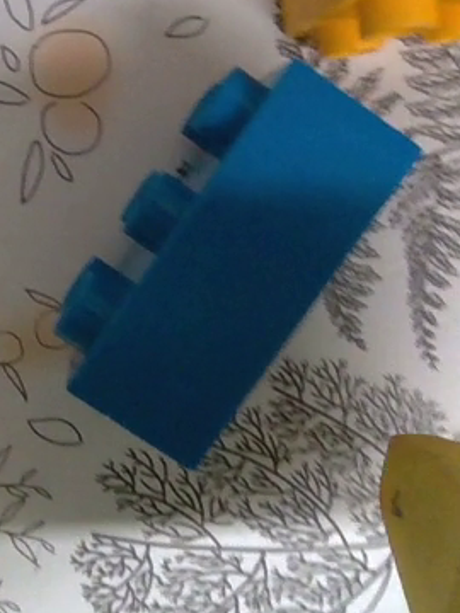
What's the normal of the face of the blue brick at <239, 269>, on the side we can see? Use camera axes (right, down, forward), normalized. x=0.16, y=0.22, z=-0.96
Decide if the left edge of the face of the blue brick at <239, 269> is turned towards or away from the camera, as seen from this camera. towards
